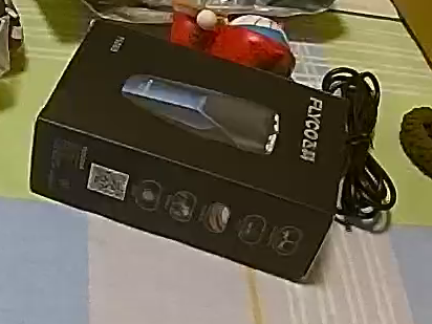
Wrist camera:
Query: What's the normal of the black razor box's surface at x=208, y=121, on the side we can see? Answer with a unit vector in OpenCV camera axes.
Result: (0.24, -0.67, -0.70)
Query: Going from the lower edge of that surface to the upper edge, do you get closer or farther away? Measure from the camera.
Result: farther away
